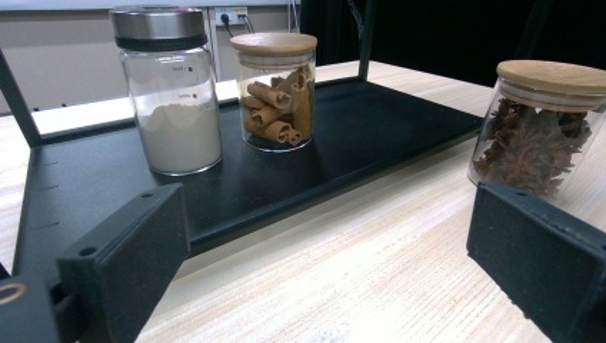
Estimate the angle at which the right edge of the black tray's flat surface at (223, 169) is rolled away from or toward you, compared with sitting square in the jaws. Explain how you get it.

Normal (right, down, forward): (0.01, -0.86, -0.51)
Line between the fingertips: (1.00, 0.01, 0.00)
Result: 0 deg

